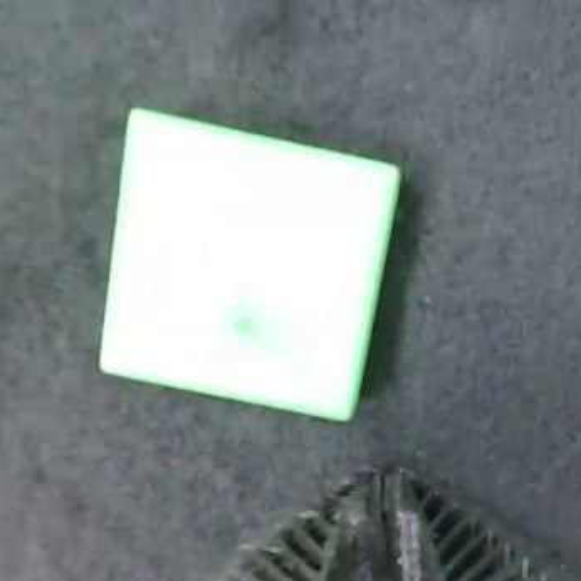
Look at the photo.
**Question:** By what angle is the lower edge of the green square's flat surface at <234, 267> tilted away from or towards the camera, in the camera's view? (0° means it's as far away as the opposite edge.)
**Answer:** away from the camera by 2 degrees

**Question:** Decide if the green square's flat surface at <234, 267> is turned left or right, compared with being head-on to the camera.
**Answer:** left

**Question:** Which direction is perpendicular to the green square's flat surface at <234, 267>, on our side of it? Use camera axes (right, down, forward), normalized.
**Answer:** x=-0.18, y=0.06, z=-0.98

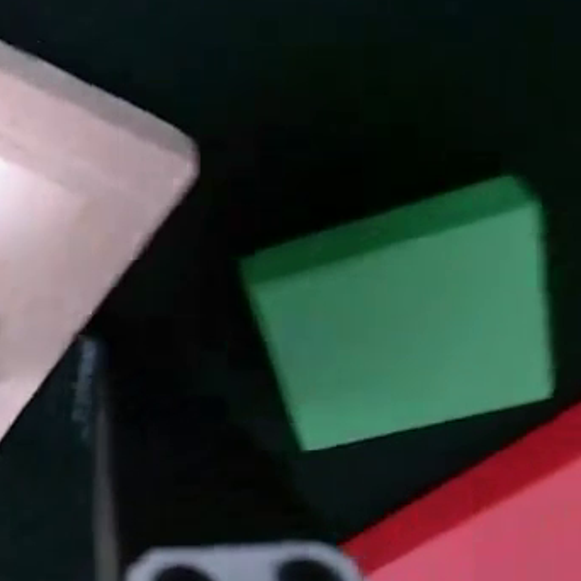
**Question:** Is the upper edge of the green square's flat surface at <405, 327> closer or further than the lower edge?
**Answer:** closer

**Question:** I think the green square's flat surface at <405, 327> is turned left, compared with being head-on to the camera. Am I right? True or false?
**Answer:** false

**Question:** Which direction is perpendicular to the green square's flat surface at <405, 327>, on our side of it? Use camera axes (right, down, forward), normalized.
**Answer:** x=0.18, y=0.60, z=-0.78

